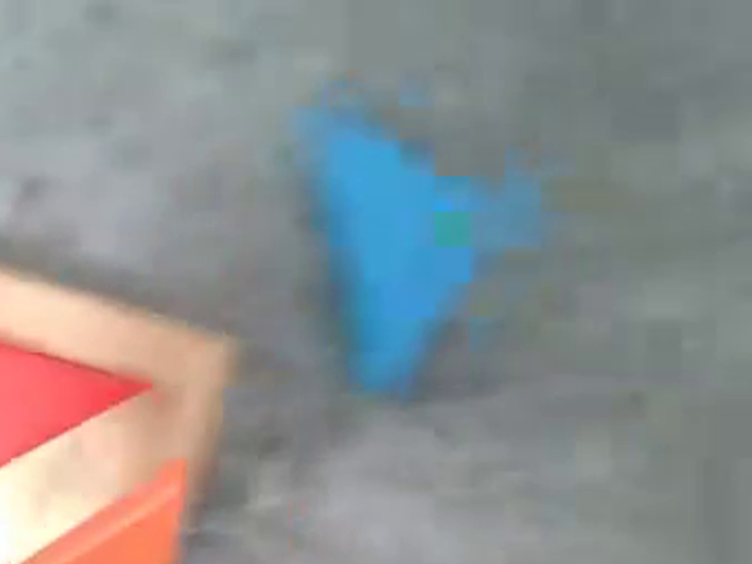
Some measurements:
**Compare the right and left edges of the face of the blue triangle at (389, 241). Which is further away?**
right

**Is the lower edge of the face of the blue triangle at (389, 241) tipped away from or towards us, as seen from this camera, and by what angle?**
away by 4°

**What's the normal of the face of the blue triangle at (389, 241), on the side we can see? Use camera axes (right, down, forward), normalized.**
(0.23, 0.10, -0.97)

